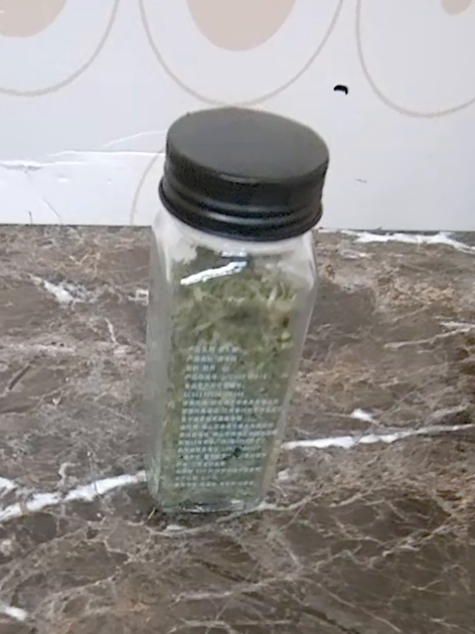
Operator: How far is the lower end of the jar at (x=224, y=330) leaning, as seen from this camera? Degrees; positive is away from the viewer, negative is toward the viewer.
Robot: 29
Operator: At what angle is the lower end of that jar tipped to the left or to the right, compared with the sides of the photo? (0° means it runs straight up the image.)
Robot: left by 7 degrees
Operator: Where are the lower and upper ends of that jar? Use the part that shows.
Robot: (x=200, y=515) and (x=252, y=110)
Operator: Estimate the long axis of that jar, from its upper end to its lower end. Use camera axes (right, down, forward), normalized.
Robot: [-0.12, 0.89, 0.45]
